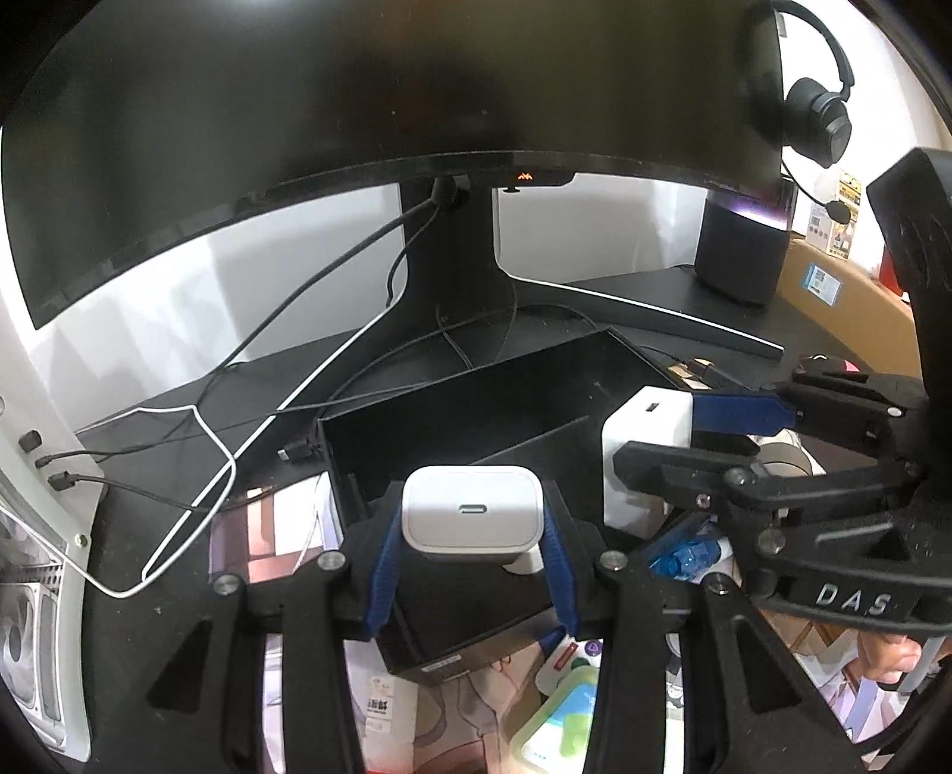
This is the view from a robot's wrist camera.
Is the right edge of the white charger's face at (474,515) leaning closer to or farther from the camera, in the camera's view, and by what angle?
farther by 2 deg
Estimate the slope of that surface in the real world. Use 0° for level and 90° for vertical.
23 deg
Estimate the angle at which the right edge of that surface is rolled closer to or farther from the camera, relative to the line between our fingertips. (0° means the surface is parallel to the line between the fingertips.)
farther by 1 deg
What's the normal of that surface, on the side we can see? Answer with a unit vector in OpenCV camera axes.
x=0.04, y=-0.47, z=-0.88
